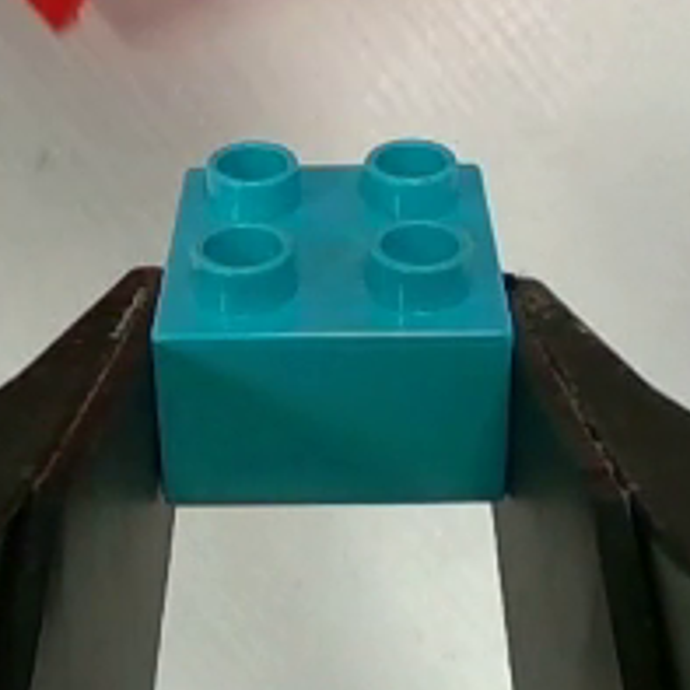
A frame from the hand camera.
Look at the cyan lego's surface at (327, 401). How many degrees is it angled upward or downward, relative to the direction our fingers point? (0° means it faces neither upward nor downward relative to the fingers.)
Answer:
23 degrees up
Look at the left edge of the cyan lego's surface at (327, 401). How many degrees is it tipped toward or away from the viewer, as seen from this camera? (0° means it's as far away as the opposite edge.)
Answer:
1 degree away
